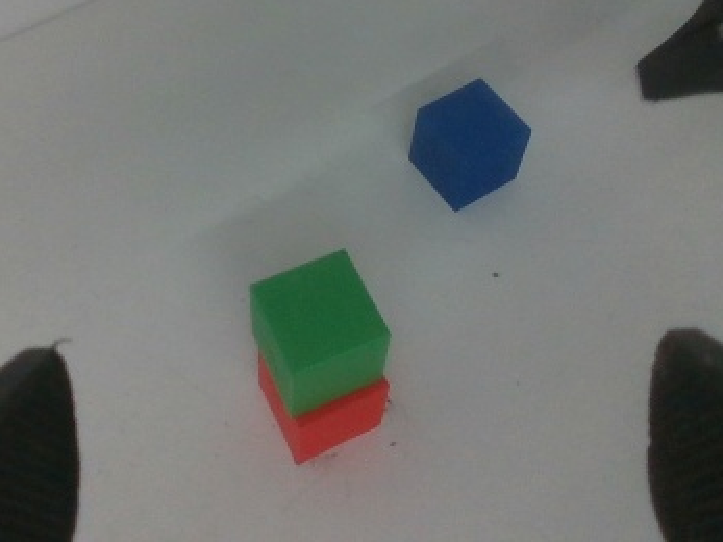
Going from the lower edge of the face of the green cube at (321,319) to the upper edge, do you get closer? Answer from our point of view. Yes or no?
no

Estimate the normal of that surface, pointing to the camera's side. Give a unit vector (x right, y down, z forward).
[0.05, -0.46, -0.89]

